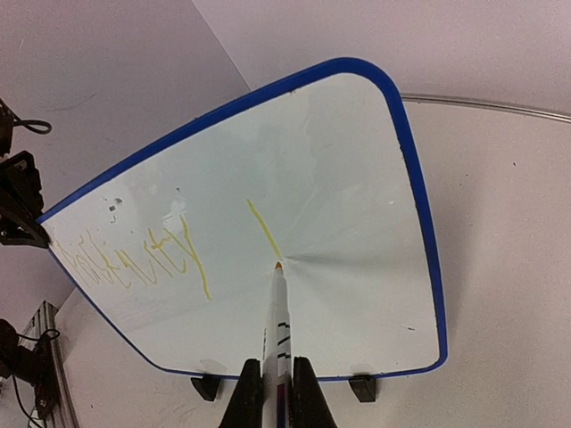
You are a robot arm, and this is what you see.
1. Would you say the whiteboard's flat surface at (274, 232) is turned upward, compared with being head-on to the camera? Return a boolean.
false
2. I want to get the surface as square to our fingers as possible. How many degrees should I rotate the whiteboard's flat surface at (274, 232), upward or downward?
turn it up by 8°
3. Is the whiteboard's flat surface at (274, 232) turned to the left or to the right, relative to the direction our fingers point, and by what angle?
left by 15°
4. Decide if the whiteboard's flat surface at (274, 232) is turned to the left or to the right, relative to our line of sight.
left
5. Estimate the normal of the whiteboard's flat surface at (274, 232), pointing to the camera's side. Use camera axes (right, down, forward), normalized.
x=-0.23, y=0.54, z=-0.81
